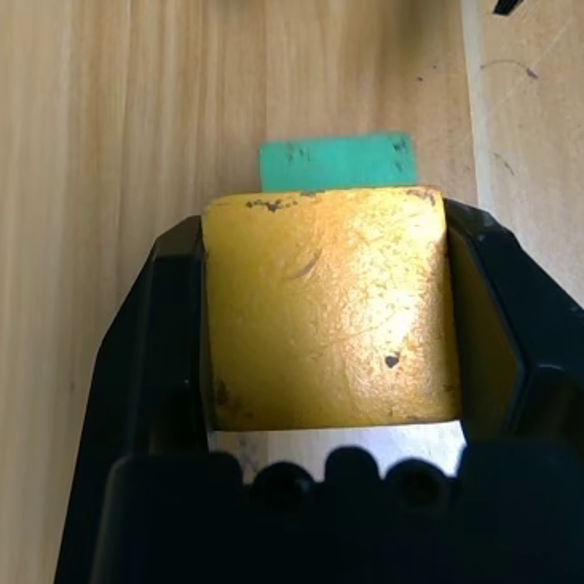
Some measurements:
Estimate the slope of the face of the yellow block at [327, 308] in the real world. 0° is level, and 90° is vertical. 6°.
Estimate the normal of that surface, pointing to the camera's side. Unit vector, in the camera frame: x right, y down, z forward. [-0.01, -0.01, -1.00]
